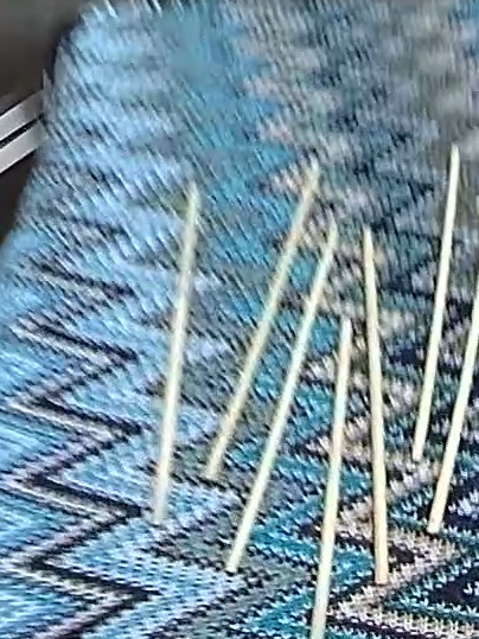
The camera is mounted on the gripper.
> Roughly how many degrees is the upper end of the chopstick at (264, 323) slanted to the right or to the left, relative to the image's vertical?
right by 19°
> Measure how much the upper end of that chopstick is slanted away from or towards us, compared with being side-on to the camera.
away by 27°
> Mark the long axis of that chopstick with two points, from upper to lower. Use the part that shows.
(317, 161) and (207, 481)
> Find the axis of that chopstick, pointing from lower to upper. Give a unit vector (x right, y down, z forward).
x=0.30, y=-0.85, z=0.43
